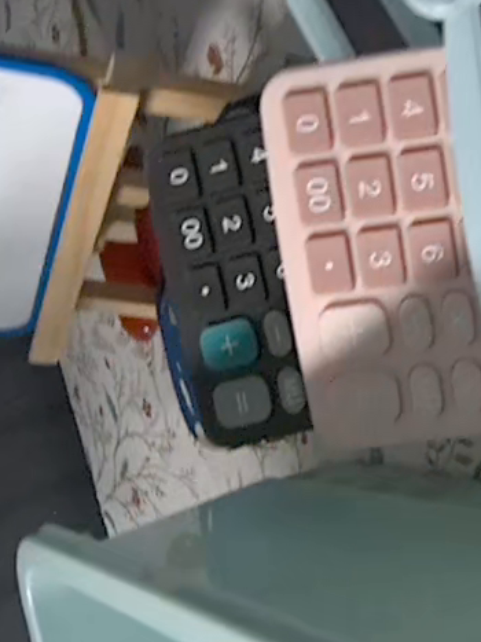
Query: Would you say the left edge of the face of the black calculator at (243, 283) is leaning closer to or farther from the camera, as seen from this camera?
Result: farther
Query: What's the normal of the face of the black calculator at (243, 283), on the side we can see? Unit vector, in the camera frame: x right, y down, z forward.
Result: (-0.40, 0.15, -0.91)
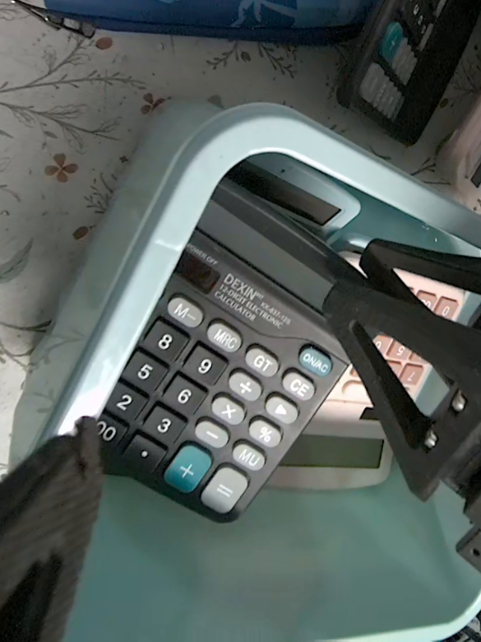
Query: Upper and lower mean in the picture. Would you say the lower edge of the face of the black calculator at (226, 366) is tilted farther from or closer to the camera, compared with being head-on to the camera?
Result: farther
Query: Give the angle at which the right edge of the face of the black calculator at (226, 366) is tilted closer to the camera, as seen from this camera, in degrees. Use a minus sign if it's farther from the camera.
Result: 6
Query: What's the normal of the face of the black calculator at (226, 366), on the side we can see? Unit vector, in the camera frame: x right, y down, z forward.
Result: (-0.07, 0.60, -0.80)
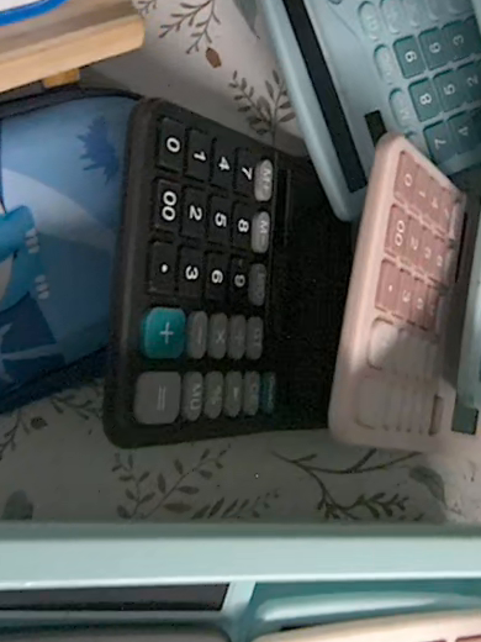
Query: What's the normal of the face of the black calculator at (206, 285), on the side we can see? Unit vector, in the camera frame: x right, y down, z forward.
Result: (0.83, 0.04, -0.55)
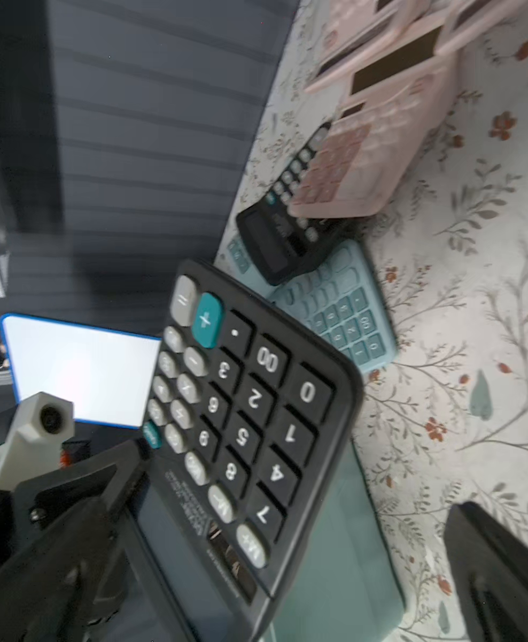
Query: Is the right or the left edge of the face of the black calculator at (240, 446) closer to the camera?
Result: right
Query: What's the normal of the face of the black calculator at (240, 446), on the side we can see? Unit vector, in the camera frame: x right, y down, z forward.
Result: (-0.69, 0.02, -0.73)
